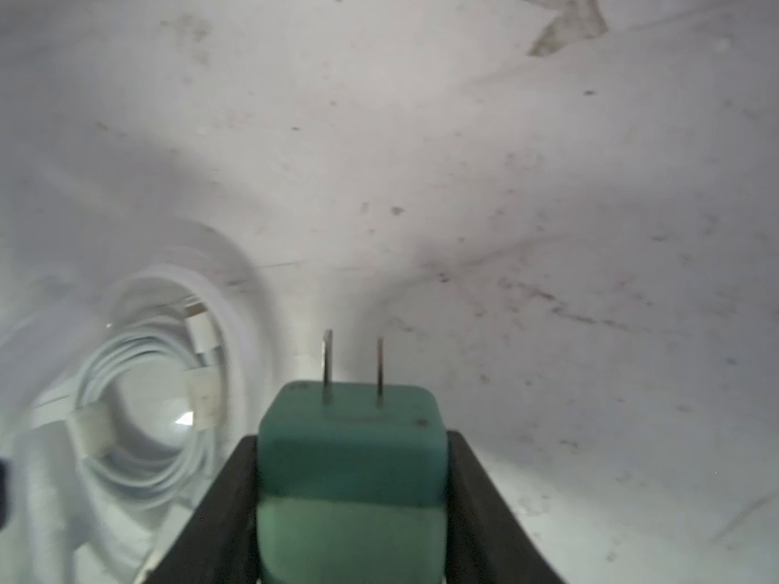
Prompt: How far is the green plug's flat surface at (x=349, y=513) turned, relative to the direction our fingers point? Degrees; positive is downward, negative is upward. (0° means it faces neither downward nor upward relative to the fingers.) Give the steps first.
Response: Normal (right, down, forward): [0.03, 0.13, -0.99]
Fingers: [-0.09, -0.56, 0.83]
Result: -26

